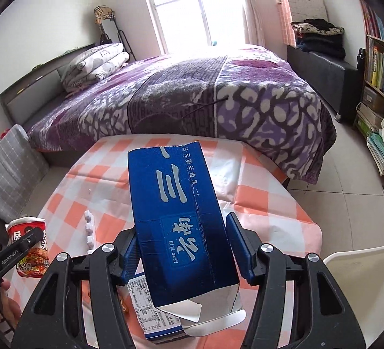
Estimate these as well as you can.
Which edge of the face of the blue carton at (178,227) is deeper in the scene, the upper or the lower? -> The upper edge.
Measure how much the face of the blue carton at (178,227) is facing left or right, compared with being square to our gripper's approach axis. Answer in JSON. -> {"direction": "right", "degrees": 8}
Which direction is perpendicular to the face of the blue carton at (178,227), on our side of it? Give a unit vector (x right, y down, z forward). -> (0.13, -0.44, -0.89)
